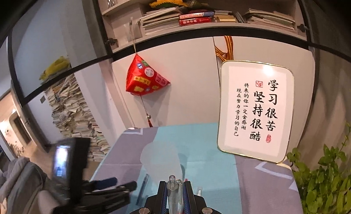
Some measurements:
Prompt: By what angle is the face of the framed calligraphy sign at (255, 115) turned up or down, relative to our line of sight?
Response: down by 2°

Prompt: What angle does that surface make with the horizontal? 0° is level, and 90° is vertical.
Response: 65°

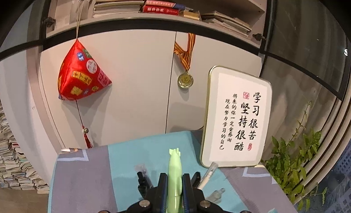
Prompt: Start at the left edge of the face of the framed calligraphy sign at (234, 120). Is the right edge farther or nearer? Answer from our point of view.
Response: farther

